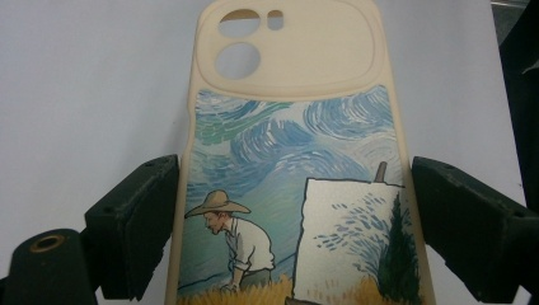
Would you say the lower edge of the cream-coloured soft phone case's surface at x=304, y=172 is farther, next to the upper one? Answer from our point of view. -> no
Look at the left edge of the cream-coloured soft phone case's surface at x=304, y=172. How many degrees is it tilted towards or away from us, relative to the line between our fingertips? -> 1 degree away from us
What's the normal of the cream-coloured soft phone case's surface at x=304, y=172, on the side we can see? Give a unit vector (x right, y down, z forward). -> x=-0.02, y=-0.38, z=-0.93
